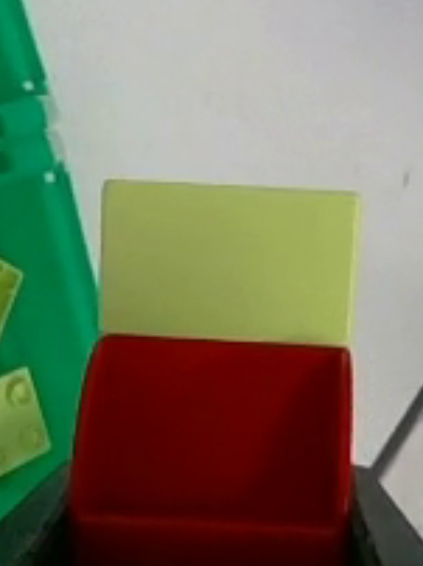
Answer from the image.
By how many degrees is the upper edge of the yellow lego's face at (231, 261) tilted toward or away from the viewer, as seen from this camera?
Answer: 0°
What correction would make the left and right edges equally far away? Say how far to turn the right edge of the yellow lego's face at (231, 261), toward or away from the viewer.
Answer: turn it 4° away from the viewer
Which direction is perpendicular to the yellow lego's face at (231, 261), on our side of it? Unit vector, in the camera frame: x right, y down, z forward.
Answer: x=-0.08, y=0.02, z=-1.00
